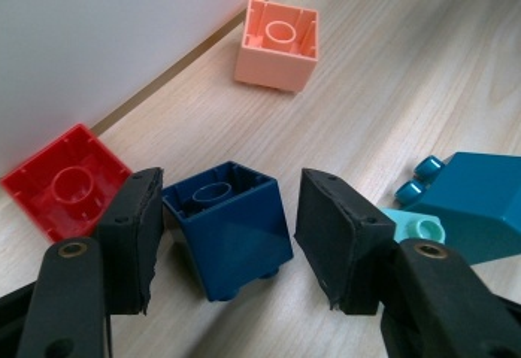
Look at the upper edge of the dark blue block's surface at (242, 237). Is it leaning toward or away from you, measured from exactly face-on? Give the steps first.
Normal (right, down, forward): [0.52, 0.17, -0.84]
Result: toward

